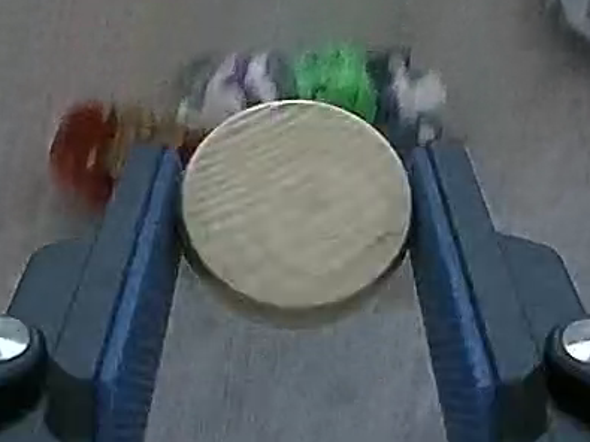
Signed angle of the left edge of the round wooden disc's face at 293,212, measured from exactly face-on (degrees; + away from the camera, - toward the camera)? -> 1
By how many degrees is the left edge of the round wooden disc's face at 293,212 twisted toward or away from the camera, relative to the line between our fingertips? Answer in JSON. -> {"direction": "away", "degrees": 2}
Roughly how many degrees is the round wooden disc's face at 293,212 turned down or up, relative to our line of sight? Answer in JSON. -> {"direction": "up", "degrees": 23}
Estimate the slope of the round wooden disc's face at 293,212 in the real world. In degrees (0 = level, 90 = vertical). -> 9 degrees
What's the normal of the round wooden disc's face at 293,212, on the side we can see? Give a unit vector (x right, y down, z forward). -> [-0.01, -0.38, -0.92]
